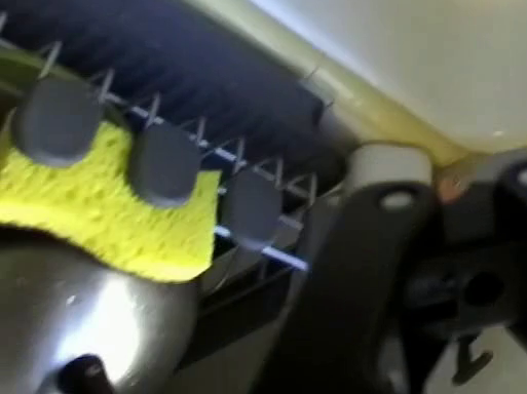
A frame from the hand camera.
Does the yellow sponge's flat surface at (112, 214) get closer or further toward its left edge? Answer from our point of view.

Closer.

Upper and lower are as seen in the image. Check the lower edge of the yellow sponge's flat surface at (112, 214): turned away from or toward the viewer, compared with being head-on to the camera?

Toward.

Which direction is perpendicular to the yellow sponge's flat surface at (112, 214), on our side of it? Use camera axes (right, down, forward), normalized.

(0.60, -0.44, -0.67)

